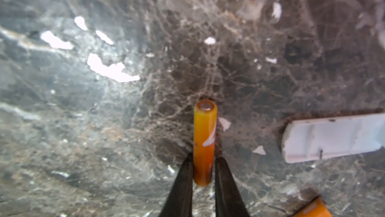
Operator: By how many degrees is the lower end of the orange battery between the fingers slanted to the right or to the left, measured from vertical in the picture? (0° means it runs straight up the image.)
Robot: Left by 2 degrees.
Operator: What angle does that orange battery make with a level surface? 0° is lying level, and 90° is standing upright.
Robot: 2 degrees.
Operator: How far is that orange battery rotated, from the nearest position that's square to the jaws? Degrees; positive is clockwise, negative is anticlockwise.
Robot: 2
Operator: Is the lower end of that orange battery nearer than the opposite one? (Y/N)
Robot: N
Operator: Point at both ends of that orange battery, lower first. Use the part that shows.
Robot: (203, 186) and (206, 99)
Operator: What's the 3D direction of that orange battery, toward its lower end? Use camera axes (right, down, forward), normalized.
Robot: (0.00, 0.85, 0.53)
